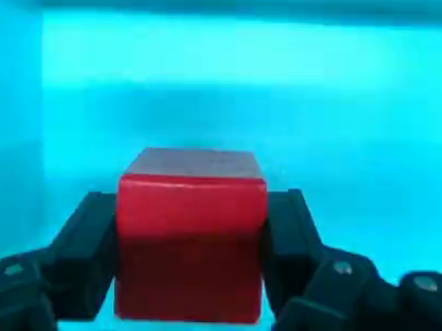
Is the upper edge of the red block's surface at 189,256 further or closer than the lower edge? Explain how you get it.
Normal (right, down, forward): x=0.01, y=0.32, z=-0.95
Result: Closer.
